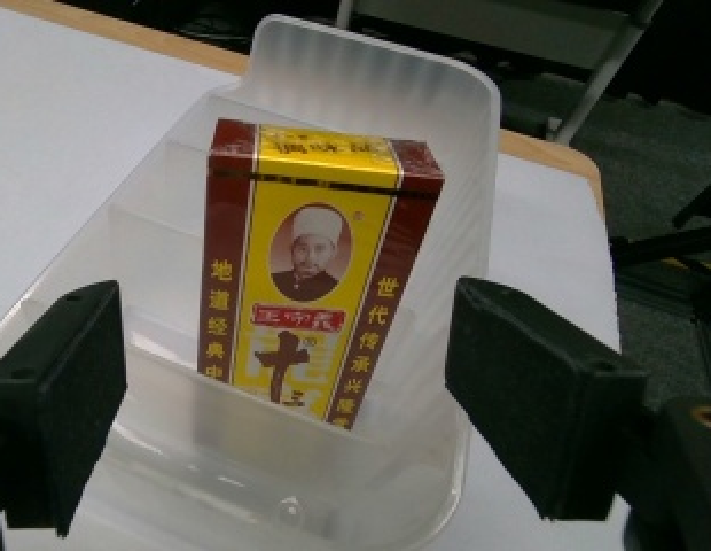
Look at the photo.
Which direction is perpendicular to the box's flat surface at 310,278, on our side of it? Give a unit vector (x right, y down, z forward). [0.14, 0.59, -0.79]
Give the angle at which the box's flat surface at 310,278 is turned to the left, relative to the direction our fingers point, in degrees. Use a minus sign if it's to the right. 2
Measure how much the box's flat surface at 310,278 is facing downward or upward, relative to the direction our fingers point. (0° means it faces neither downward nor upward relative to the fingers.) Down by 18 degrees.
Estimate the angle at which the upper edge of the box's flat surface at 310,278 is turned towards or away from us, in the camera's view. Towards by 37 degrees.
